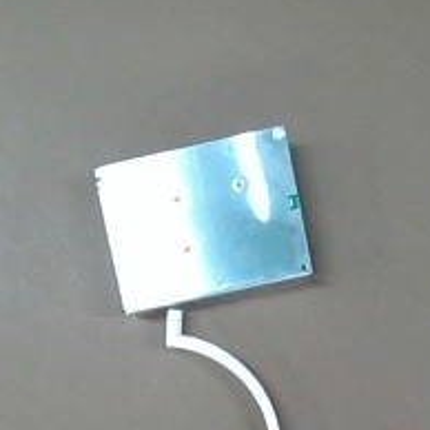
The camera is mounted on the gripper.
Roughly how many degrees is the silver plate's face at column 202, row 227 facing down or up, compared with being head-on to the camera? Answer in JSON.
{"direction": "up", "degrees": 5}
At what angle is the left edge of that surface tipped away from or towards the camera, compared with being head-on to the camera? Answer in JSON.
{"direction": "away", "degrees": 3}
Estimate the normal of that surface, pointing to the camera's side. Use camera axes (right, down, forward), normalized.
x=-0.04, y=-0.10, z=-0.99
